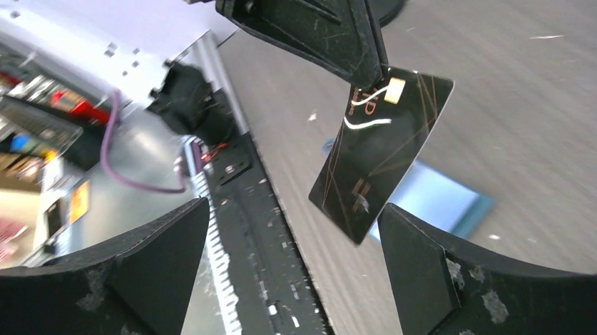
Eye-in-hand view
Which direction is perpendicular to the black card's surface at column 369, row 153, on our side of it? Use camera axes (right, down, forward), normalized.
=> x=-0.65, y=-0.21, z=-0.73
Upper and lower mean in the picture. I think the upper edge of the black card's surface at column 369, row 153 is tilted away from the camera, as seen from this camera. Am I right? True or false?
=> true
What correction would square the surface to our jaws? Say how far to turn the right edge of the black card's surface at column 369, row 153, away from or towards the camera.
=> turn it away from the camera by 41°
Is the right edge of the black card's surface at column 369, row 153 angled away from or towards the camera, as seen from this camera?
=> towards
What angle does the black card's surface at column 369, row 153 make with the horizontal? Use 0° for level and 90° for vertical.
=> 16°
